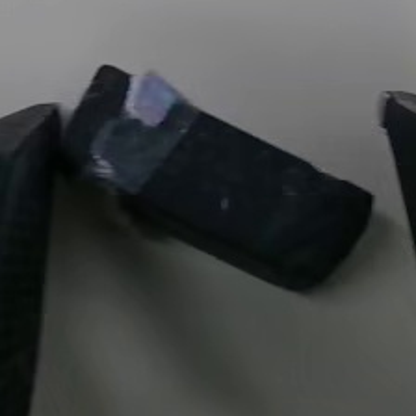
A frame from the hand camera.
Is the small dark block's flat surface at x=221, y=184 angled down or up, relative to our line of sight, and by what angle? 10° up
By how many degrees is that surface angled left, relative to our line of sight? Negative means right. -12
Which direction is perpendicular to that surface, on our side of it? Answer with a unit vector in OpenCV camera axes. [0.18, -0.14, -0.97]
